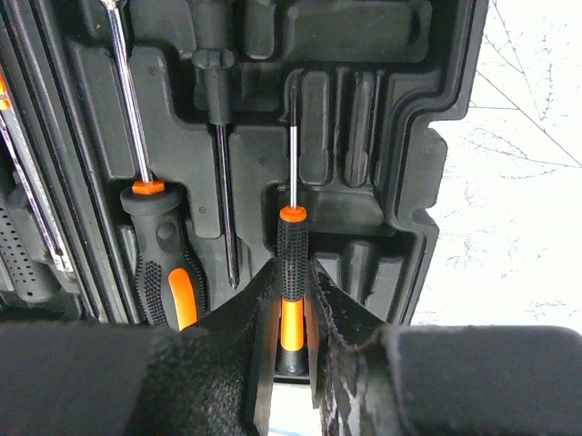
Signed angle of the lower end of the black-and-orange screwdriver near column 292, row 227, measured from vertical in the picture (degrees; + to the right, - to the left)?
0

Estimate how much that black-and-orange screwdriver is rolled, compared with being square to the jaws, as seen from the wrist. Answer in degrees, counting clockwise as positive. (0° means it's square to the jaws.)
1

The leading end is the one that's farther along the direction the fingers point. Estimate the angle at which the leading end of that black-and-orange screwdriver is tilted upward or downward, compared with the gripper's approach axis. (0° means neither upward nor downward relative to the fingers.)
Upward by 61 degrees

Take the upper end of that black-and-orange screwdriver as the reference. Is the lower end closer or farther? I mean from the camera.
Farther

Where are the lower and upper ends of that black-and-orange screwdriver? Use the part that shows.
column 292, row 374 and column 293, row 81

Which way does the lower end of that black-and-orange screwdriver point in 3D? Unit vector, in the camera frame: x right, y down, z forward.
x=0.00, y=0.94, z=0.35

